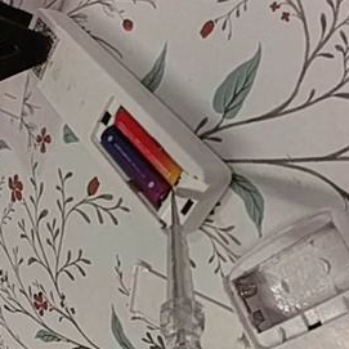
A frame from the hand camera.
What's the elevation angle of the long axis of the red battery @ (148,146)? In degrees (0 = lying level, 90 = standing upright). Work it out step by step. Ends: upper (115,113); lower (180,180)
Axis, lower to upper (right, down, forward): (-0.61, -0.64, 0.46)
Up: (-0.64, 0.01, -0.77)
Result: 2°
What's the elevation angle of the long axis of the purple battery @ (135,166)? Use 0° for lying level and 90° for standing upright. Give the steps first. Ends: upper (104,131); lower (165,200)
Axis, lower to upper (right, down, forward): (-0.61, -0.65, 0.45)
Up: (-0.64, 0.01, -0.77)
Result: 2°
